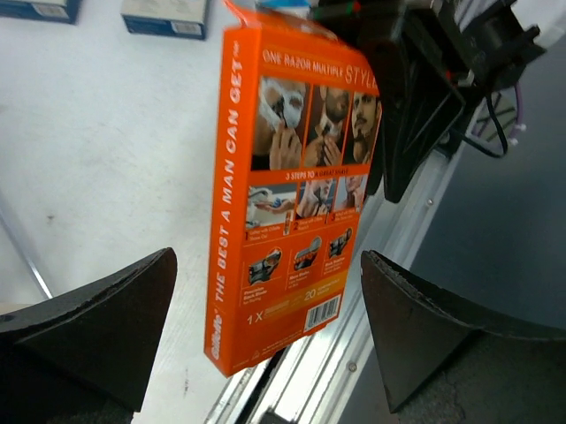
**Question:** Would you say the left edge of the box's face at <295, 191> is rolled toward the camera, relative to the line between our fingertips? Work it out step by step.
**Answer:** Normal (right, down, forward): [0.64, 0.33, -0.69]
Line between the fingertips: [1.00, 0.01, -0.01]
Result: Yes.

